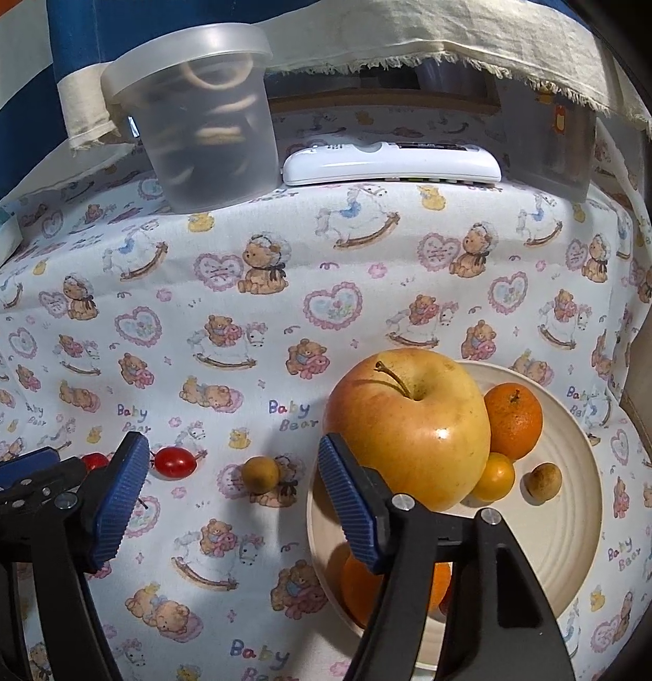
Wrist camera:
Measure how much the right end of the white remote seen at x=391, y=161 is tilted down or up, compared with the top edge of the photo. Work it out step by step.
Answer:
Ends: right x=500, y=170; left x=281, y=168
Result: 1° down
